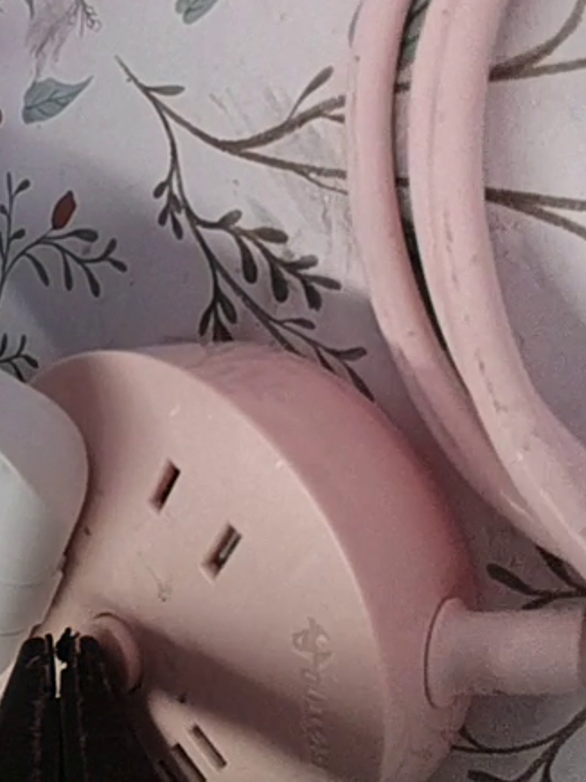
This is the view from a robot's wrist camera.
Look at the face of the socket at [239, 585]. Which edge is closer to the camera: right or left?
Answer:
the right edge
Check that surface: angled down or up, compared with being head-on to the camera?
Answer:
down
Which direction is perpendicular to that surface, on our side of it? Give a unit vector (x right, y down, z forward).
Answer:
x=-0.53, y=0.08, z=-0.84
